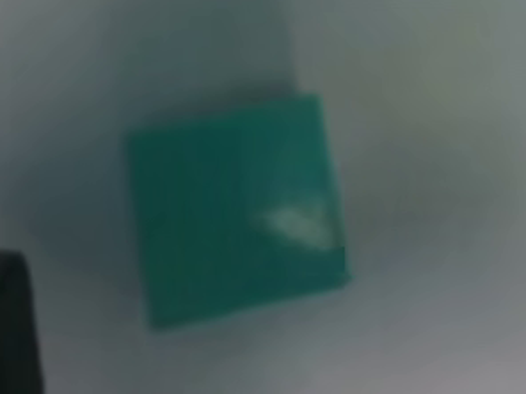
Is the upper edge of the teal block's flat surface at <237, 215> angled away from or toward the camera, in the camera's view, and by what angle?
0 degrees
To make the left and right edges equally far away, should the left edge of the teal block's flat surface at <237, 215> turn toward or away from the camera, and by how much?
0 degrees
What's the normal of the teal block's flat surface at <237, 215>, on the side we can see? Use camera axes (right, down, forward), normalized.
x=0.02, y=-0.01, z=-1.00
